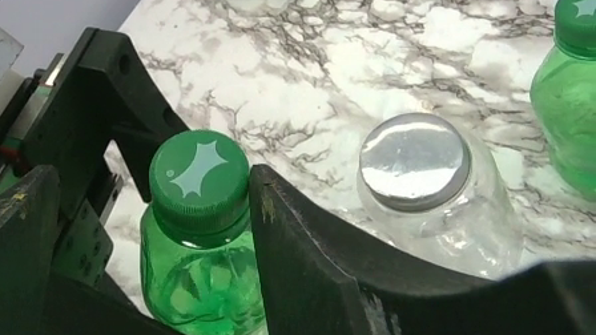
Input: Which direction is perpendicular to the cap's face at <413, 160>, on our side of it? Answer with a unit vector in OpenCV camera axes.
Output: [-0.41, -0.40, -0.82]
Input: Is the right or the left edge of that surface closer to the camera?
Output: The right edge.
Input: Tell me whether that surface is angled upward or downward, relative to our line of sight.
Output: Upward.
